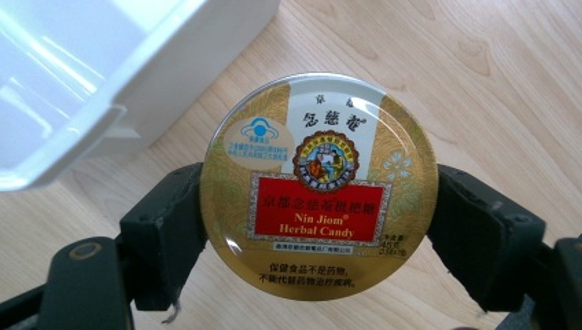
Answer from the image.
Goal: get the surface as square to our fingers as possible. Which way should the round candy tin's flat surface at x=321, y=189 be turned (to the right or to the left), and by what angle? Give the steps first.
Normal (right, down, forward): (0.06, 0.25, -0.97)
Fingers: (-0.01, -0.31, 0.95)
Result: turn it left by 3°
